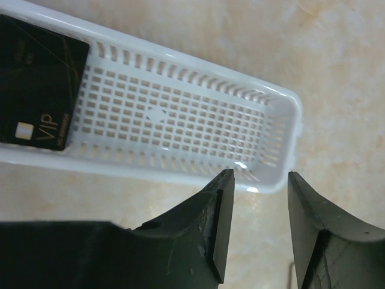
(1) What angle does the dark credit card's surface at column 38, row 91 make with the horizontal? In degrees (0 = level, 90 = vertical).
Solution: 0°
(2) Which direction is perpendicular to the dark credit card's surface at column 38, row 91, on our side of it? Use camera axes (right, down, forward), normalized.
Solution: [0.19, 0.12, -0.97]
